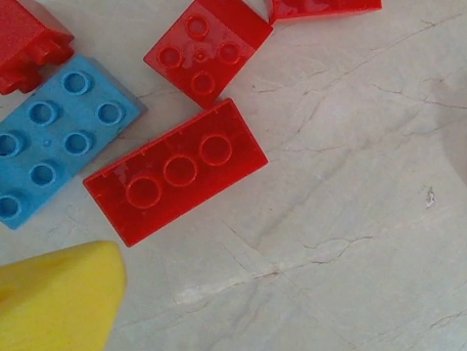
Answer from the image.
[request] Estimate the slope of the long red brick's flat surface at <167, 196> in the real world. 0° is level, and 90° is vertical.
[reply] 4°
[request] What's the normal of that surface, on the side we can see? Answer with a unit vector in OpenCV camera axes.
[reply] (0.04, 0.15, -0.99)
